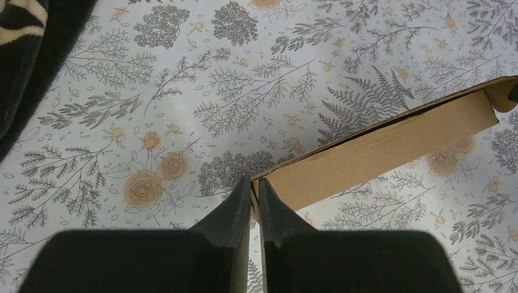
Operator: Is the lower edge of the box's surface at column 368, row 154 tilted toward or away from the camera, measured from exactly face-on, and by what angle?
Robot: 4 degrees away
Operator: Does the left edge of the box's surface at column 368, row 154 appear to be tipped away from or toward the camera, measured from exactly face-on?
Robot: toward
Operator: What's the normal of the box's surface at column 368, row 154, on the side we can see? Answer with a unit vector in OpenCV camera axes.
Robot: x=0.19, y=0.03, z=-0.98
